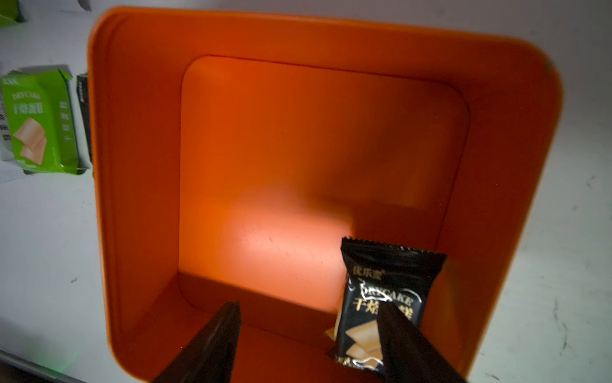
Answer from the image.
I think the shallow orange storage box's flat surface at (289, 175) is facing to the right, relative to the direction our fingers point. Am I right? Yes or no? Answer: No.
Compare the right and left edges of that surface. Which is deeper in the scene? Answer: The left edge.
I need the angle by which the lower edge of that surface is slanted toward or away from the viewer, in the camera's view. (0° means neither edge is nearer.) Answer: 8° away from the viewer.
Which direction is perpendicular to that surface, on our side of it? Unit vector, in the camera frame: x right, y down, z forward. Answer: [-0.18, 0.20, -0.96]
